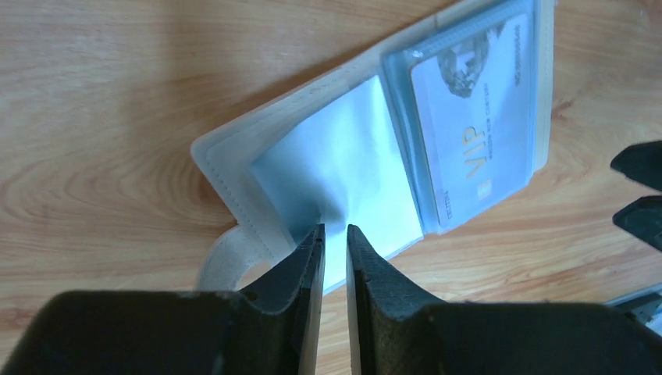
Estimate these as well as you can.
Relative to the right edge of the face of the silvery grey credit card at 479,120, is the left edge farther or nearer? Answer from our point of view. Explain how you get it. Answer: Normal (right, down, forward): x=0.35, y=0.47, z=-0.81
Result: Nearer
